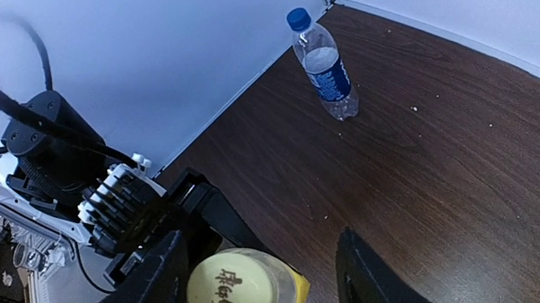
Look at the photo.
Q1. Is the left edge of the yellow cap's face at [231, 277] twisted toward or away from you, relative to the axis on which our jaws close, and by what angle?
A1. 5° away from me.

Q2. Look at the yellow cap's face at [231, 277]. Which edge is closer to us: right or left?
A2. The right edge.

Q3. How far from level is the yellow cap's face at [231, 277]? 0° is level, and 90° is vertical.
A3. 21°.

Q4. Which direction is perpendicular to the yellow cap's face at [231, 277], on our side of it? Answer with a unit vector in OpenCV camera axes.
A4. x=-0.08, y=-0.46, z=-0.88

